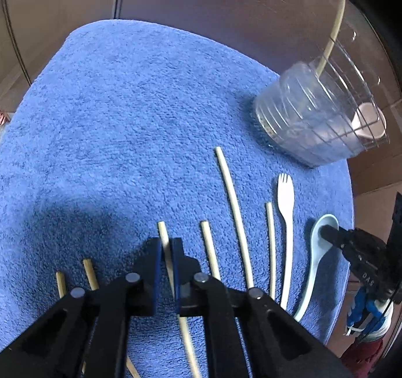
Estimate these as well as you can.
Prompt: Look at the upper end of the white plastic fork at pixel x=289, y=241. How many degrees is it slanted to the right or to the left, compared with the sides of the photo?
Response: 0 degrees

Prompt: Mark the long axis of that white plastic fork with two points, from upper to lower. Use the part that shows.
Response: x=282, y=173 and x=283, y=308

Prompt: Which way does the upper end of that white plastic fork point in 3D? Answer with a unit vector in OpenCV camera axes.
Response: [-0.08, -0.98, 0.18]

